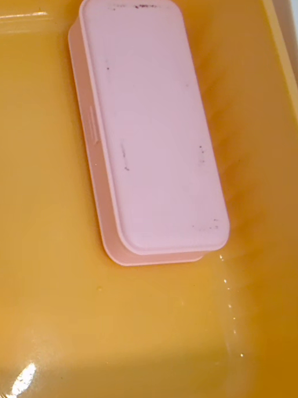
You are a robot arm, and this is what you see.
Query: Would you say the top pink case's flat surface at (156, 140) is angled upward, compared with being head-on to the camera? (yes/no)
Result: Yes.
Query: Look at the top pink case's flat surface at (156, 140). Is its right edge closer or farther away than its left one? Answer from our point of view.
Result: Farther away.
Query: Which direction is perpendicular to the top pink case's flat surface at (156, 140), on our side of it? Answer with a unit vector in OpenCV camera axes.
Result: [0.49, -0.43, -0.76]
